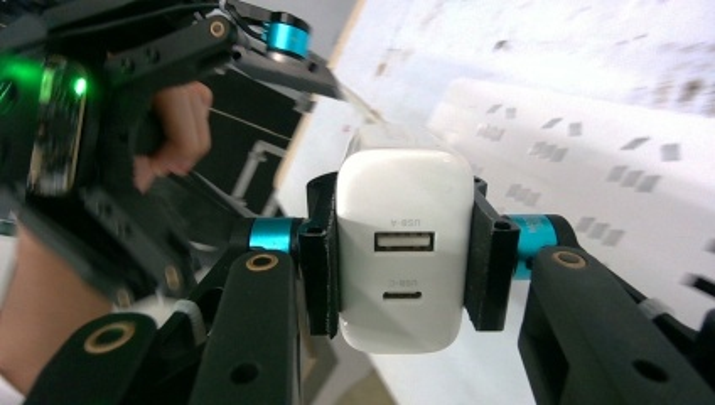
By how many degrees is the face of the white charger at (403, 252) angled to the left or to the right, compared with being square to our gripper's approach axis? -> 2 deg to the left
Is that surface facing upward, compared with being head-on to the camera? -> no
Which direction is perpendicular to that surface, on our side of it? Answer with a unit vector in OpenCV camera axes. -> (-0.02, 0.25, -0.97)
